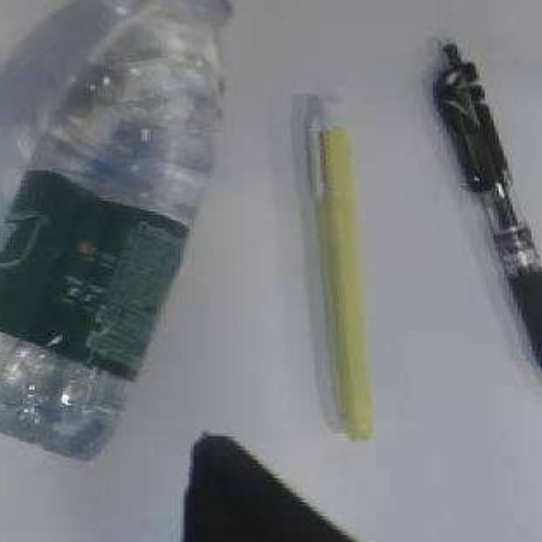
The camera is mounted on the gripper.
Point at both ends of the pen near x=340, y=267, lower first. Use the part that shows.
x=356, y=439 and x=325, y=97
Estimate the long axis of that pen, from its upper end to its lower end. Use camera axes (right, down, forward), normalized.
[0.09, 1.00, 0.02]
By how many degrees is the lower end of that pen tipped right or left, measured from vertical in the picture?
Right by 5°.
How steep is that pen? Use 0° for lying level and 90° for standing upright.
1°.
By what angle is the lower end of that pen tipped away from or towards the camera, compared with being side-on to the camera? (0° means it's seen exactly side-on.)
Away from the camera by 1°.
